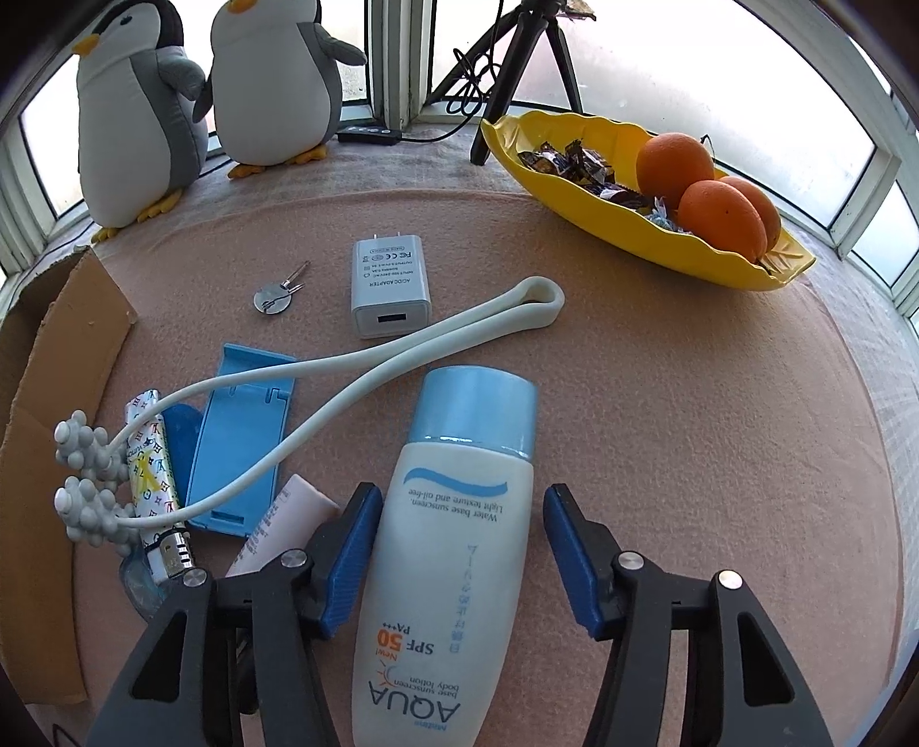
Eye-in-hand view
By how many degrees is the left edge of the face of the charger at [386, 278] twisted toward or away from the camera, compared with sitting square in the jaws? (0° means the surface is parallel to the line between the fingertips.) Toward by 5 degrees.
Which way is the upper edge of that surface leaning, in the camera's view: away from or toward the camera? Away.
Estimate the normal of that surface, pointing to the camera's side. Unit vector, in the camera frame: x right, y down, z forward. x=0.08, y=-0.51, z=-0.86
